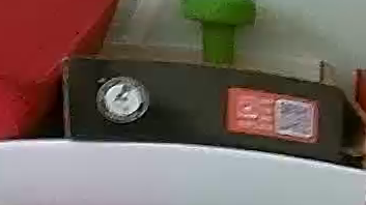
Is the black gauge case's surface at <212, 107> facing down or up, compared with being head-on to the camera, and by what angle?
1 degree up
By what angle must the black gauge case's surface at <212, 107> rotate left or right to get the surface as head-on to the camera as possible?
turn it 6 degrees left
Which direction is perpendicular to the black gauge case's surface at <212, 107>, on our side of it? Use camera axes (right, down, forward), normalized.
[0.06, -0.03, -1.00]
